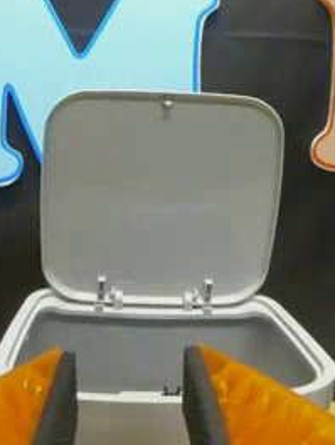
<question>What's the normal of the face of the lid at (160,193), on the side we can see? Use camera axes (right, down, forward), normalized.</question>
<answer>x=0.08, y=0.33, z=-0.94</answer>
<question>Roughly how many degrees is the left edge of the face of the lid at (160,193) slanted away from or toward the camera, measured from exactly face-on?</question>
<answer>Toward the camera by 4 deg</answer>
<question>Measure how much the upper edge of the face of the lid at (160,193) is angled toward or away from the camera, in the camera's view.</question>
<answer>Toward the camera by 16 deg</answer>
